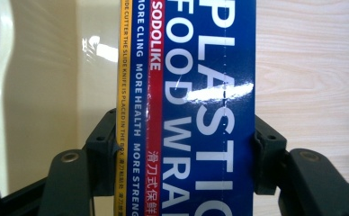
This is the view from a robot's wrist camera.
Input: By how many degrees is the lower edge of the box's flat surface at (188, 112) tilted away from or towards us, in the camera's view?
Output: 2 degrees towards.
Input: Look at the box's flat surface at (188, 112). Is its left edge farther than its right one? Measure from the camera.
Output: No.
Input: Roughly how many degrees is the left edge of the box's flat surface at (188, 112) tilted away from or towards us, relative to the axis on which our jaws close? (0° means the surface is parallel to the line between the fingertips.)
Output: 1 degree towards.
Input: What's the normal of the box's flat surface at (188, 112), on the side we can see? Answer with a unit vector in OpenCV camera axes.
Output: (0.11, -0.05, -0.99)
